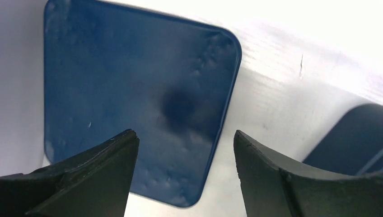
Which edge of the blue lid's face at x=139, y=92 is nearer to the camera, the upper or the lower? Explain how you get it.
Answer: Normal (right, down, forward): (-0.15, 0.24, -0.96)
Result: upper
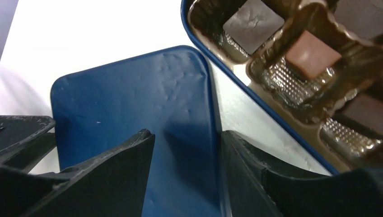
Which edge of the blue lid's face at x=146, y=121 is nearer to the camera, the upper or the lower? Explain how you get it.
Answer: Normal (right, down, forward): (-0.38, 0.09, -0.92)
Result: upper
